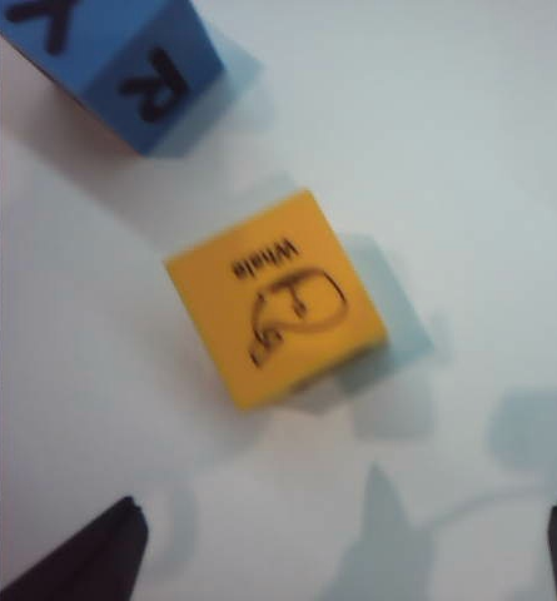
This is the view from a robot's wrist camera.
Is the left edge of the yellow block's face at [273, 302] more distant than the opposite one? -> yes
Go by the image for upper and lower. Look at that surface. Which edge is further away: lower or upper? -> upper
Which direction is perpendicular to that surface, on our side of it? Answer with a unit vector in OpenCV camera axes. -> (-0.18, -0.16, -0.97)
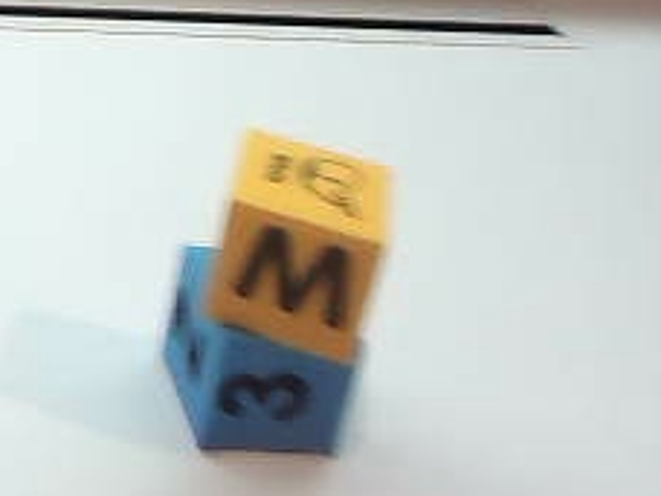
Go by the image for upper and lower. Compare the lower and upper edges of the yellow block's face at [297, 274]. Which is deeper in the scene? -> lower
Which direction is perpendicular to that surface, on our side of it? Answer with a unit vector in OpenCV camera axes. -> (-0.03, 0.55, -0.84)
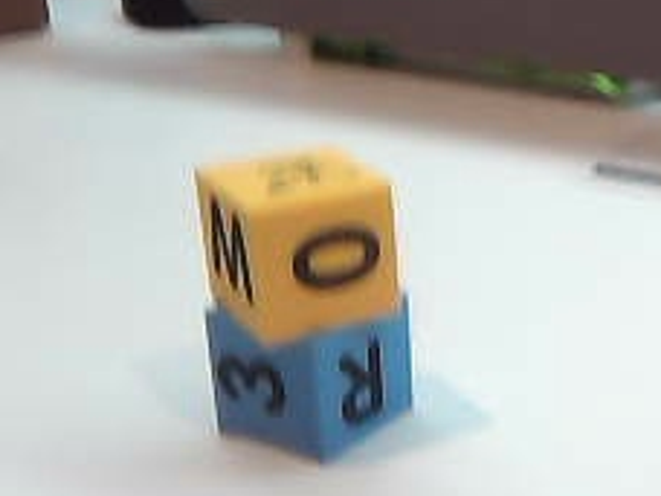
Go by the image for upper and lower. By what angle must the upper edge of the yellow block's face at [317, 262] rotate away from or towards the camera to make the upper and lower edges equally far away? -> turn it 23 degrees away from the camera
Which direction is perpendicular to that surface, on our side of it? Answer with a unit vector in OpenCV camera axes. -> (0.43, 0.35, -0.83)
